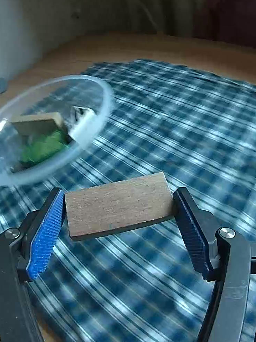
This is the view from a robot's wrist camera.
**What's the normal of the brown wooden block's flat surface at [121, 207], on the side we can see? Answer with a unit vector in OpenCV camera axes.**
[-0.01, -0.51, -0.86]

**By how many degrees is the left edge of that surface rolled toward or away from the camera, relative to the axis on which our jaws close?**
2° away.

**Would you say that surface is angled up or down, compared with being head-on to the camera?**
Up.

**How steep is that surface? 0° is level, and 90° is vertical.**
13°.

